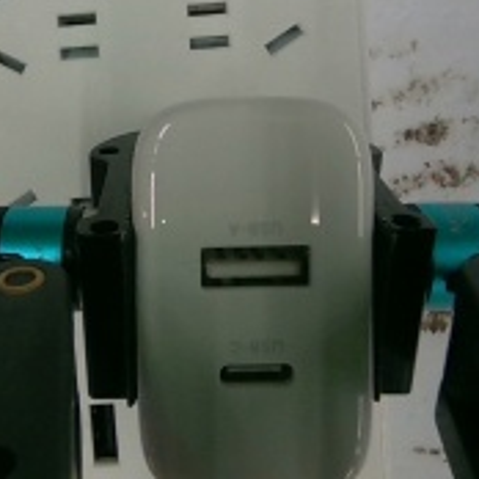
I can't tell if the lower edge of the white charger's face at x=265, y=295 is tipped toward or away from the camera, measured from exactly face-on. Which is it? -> Away
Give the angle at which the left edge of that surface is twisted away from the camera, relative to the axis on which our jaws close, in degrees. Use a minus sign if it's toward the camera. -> 2
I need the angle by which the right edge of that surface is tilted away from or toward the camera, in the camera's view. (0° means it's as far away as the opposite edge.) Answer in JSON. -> {"direction": "away", "degrees": 8}
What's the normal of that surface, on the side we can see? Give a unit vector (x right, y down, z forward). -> x=0.10, y=0.22, z=-0.97
